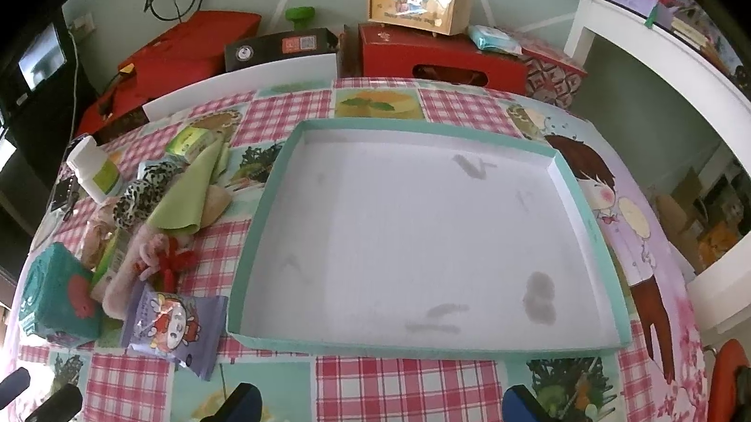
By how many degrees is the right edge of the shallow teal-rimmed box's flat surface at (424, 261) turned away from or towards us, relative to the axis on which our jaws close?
away by 1°

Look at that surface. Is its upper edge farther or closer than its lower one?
farther

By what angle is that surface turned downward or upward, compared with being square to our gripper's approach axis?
up by 39°

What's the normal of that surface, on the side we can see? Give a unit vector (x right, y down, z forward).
(0.01, -0.67, -0.74)

